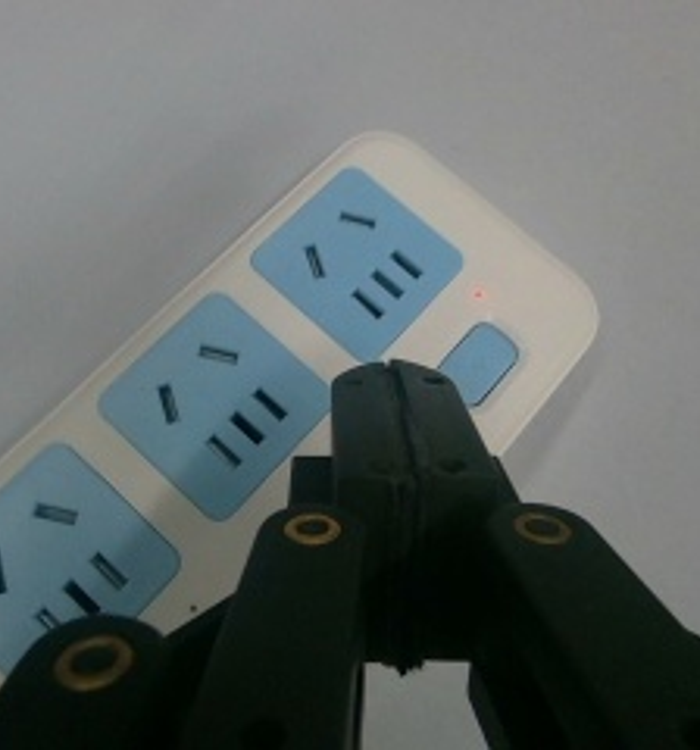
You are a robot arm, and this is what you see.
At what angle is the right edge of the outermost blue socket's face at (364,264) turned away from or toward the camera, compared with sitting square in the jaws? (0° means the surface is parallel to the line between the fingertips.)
7° away.

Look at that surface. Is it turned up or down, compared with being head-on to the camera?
Up.

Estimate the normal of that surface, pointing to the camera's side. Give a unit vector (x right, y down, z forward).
x=0.15, y=-0.29, z=-0.94

